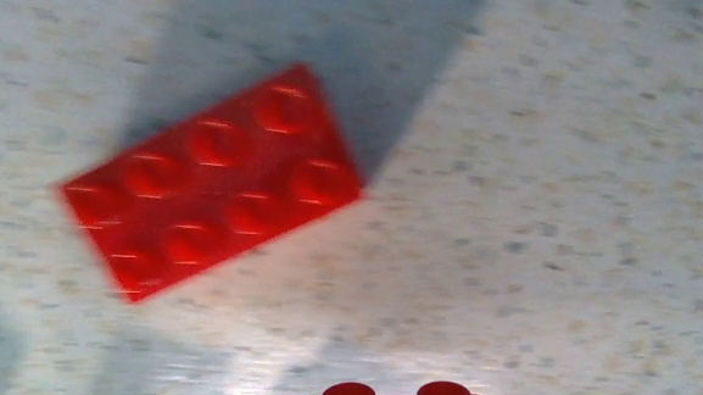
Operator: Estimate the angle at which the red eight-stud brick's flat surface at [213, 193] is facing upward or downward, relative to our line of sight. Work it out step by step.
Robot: Normal (right, down, forward): (-0.05, 0.10, -0.99)
Result: downward by 6 degrees
